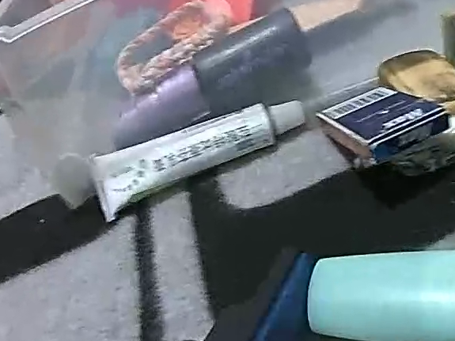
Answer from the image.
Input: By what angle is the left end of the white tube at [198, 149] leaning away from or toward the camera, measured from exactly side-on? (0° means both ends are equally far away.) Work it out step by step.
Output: Ends: left [95, 192]; right [303, 108]
Axis, right to left (right, down, forward): x=-0.93, y=0.37, z=0.05
Result: 6° away from the camera.
